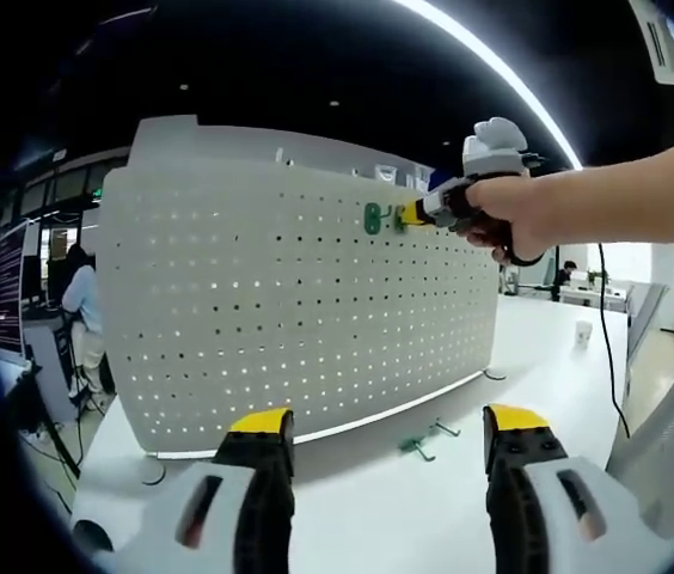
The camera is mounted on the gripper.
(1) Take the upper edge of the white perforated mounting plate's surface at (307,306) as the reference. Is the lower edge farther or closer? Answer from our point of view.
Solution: Farther
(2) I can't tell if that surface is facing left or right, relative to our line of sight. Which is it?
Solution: Right
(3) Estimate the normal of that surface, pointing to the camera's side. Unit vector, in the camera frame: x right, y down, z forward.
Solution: [0.41, 0.11, -0.91]
